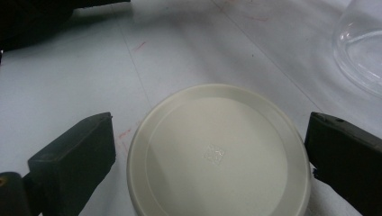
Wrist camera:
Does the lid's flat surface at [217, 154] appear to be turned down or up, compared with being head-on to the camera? Up
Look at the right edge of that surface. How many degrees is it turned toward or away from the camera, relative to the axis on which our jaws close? 4° toward
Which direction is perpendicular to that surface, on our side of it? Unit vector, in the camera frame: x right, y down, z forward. [-0.06, -0.51, -0.86]
